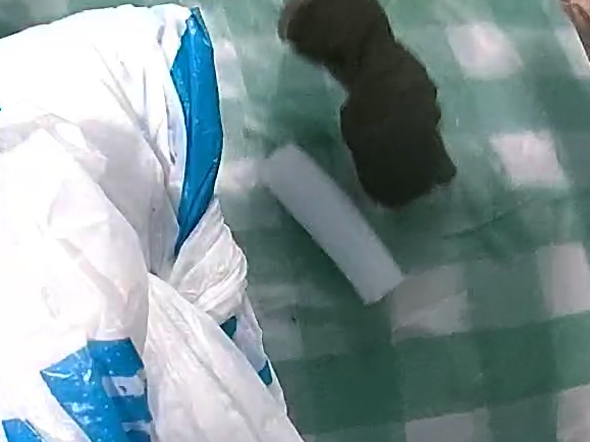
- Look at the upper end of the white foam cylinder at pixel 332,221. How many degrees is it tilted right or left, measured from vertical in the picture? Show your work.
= Ends: upper 272,151; lower 390,293
Result: Left by 40 degrees
